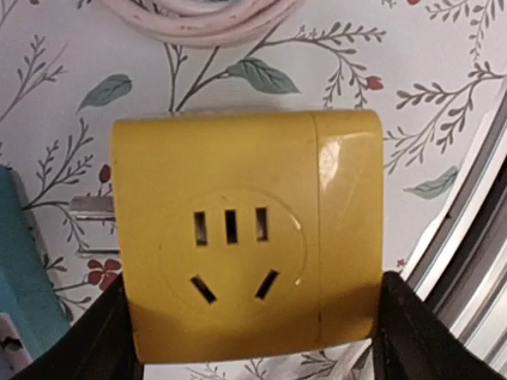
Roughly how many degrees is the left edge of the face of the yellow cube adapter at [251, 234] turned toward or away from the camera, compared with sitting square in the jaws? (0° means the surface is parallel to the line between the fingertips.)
toward by 6°
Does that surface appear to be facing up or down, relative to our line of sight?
down
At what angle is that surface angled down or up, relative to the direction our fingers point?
up by 27°
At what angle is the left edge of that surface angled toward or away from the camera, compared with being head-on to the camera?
toward by 6°
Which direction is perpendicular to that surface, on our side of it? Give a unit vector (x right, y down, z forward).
x=0.10, y=0.21, z=-0.97
